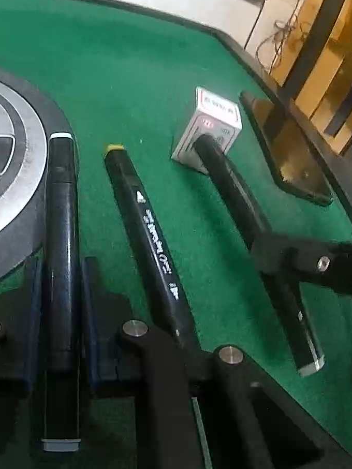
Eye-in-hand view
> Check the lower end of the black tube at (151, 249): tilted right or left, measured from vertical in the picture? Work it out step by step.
Ends: lower (186, 353); upper (110, 147)
Result: right
